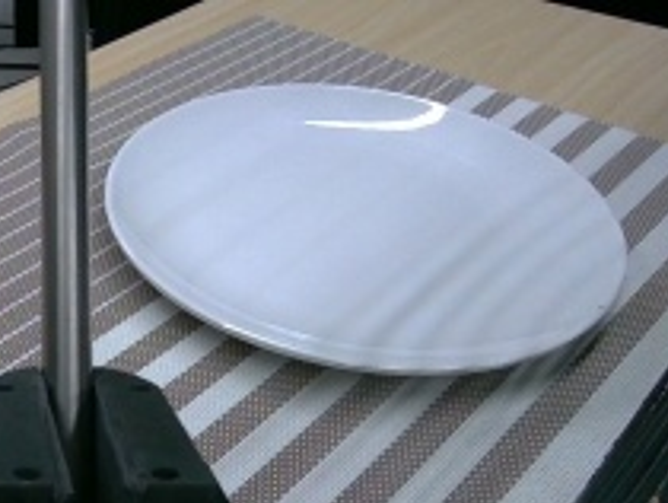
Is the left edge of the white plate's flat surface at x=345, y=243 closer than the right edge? Yes.
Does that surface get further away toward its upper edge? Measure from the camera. Yes.
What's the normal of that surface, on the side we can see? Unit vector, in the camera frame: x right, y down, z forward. x=0.24, y=-0.77, z=-0.59
